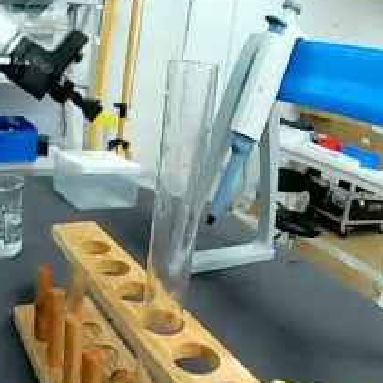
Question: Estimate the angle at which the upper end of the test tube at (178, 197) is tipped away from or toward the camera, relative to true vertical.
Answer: Toward the camera by 2 degrees.

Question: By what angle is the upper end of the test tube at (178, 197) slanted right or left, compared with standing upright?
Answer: Left by 1 degree.

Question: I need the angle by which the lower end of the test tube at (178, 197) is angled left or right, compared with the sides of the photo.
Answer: Left by 8 degrees.

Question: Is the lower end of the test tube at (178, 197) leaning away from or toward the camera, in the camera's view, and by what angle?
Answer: Away from the camera by 21 degrees.

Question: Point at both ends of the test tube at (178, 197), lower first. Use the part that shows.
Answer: (158, 332) and (194, 62)

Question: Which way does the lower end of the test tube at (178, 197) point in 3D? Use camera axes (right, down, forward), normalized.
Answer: (-0.14, 0.95, 0.29)

